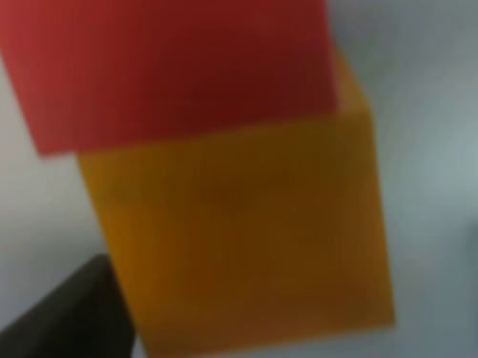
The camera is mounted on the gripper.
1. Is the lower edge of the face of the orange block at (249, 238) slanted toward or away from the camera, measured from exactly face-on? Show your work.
Normal (right, down, forward): (0.03, 0.47, -0.88)
Result: Away
